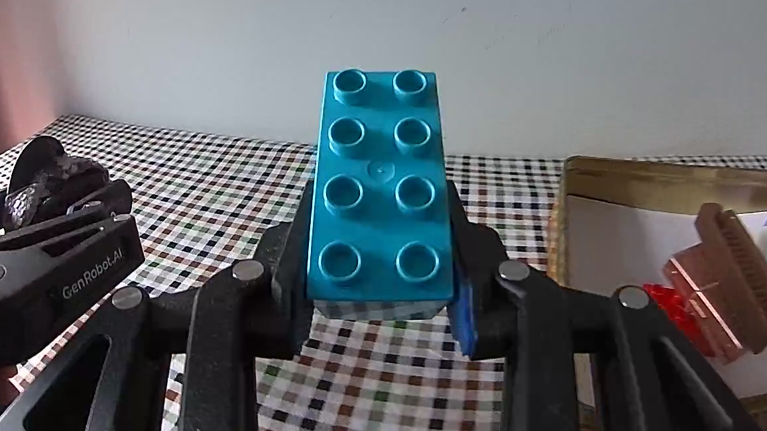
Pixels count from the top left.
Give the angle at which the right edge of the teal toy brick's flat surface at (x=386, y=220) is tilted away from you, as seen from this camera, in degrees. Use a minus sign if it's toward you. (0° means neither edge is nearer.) 0
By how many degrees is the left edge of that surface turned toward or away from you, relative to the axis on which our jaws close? Away from me by 2 degrees.
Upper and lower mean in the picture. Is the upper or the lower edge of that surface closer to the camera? The lower edge.
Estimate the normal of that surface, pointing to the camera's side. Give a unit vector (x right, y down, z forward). [-0.01, -0.39, -0.92]
